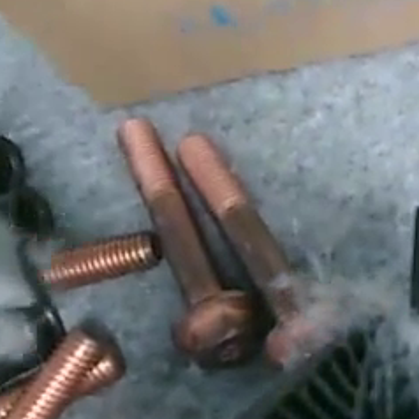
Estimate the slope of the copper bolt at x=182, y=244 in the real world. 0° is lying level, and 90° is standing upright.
7 degrees
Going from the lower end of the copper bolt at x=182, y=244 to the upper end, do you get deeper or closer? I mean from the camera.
deeper
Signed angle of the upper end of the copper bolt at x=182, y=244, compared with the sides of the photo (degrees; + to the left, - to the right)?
22
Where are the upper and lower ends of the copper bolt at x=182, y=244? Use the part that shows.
x=131, y=119 and x=232, y=366
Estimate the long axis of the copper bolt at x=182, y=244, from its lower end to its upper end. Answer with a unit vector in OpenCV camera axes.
(-0.30, -0.70, 0.64)
